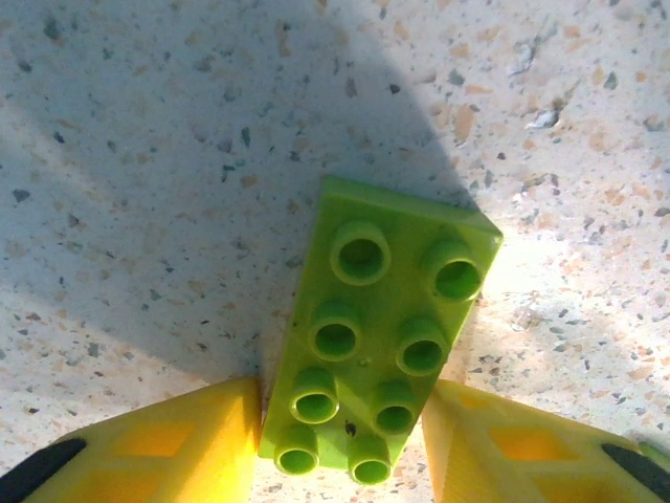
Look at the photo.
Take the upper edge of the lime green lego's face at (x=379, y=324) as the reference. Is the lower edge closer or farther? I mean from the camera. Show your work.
Normal (right, down, forward): x=-0.01, y=0.45, z=-0.89
Result: Farther
